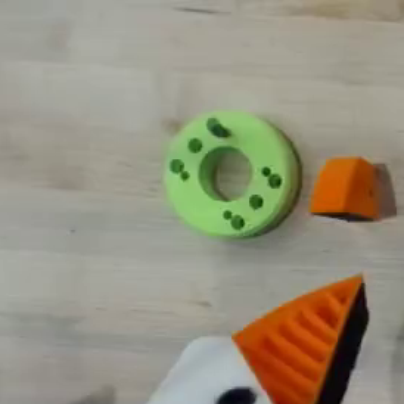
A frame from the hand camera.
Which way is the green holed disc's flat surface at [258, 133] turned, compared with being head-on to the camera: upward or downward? up
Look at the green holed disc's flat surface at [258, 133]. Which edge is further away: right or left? left
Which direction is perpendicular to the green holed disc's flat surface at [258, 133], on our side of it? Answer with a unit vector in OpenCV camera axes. (-0.48, -0.08, -0.88)
